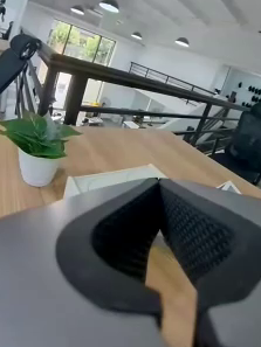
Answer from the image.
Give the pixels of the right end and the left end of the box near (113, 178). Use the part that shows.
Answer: (162, 167) and (62, 186)
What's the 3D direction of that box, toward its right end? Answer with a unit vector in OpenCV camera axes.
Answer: (0.79, -0.16, 0.60)
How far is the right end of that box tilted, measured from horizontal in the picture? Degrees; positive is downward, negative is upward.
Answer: -11
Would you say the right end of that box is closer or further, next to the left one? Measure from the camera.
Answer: Further
